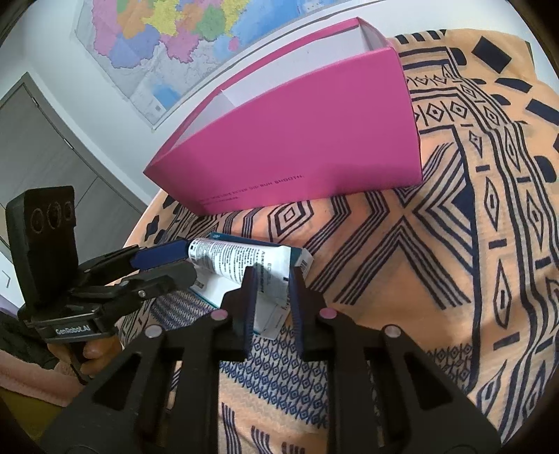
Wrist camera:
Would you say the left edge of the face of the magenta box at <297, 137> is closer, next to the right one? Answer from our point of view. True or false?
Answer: false
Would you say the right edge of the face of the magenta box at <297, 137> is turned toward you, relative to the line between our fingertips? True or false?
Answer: true
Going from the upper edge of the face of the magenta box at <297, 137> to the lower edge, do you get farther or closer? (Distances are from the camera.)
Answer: farther
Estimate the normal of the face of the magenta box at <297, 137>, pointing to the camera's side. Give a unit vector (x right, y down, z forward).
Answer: x=-0.25, y=0.85, z=-0.46
